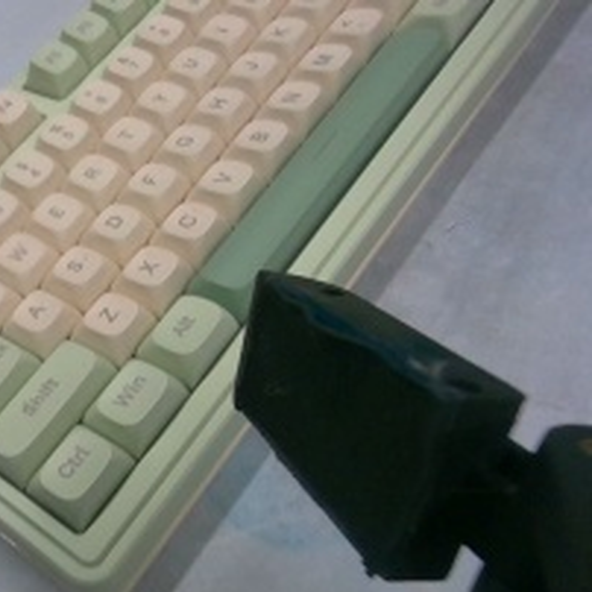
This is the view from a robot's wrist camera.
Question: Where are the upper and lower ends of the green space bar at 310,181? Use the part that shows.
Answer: 437,27 and 210,304

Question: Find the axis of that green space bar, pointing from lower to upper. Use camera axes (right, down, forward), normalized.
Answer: (0.47, -0.69, 0.55)

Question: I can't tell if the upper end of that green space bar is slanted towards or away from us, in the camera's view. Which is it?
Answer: away

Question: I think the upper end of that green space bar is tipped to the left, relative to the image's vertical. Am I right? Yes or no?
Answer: no

